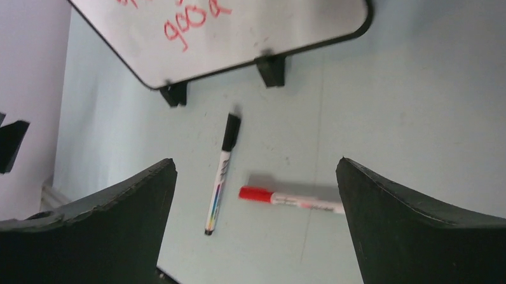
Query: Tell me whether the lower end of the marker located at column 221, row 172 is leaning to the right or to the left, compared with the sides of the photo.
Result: left
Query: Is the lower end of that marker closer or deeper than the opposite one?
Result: deeper
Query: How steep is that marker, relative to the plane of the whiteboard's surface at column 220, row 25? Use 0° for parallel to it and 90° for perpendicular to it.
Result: 46 deg
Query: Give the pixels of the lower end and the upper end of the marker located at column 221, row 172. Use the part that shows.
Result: column 207, row 235 and column 235, row 114
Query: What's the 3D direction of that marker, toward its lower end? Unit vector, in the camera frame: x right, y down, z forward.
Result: x=-0.23, y=0.96, z=0.16
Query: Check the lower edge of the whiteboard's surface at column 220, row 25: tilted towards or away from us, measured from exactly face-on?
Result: away
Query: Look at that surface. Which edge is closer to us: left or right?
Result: right
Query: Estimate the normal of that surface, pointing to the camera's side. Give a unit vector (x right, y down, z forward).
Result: x=-0.40, y=0.74, z=-0.54
